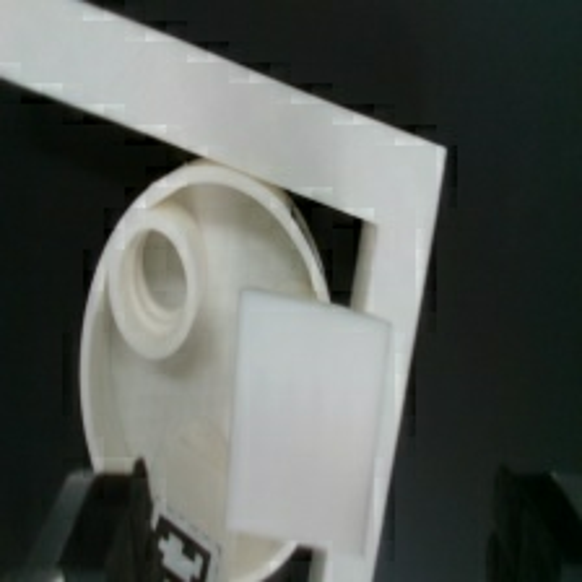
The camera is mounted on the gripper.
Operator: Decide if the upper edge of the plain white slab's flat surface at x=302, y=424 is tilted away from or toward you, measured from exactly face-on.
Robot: toward
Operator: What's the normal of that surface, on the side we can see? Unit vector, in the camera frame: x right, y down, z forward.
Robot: [-0.01, 0.26, -0.96]
